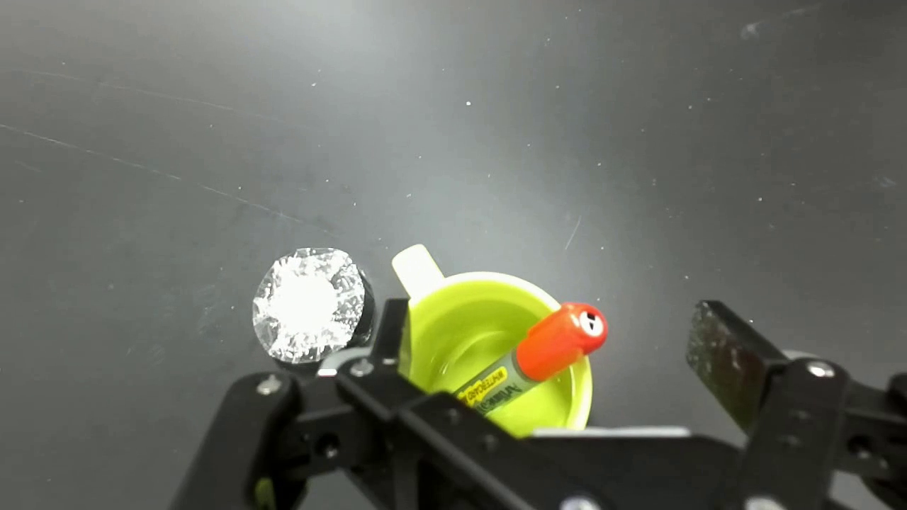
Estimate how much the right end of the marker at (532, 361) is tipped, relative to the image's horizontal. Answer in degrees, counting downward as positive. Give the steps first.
Ends: right (599, 311); left (465, 411)
Result: -37
